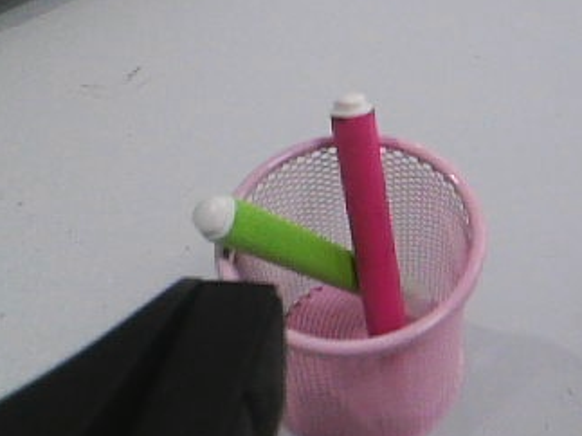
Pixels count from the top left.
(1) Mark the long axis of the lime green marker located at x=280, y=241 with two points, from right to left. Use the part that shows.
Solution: x=363, y=274 and x=195, y=208
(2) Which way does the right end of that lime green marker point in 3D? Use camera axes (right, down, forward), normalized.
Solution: x=0.61, y=0.28, z=0.74
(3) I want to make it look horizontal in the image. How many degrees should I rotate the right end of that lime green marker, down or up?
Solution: Turn it 22 degrees up.
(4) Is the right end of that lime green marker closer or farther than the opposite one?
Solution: Farther.
